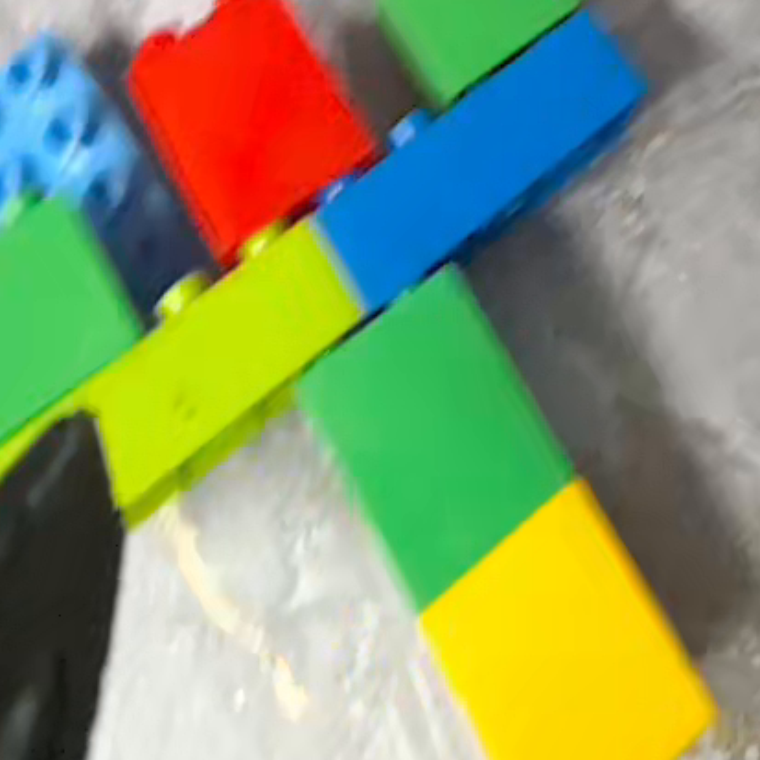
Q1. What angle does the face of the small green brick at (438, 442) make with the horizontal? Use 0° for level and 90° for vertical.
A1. 12°

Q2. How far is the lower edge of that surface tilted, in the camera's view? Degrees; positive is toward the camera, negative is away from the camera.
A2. 2

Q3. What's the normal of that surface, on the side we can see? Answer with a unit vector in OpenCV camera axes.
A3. x=-0.03, y=-0.08, z=-1.00

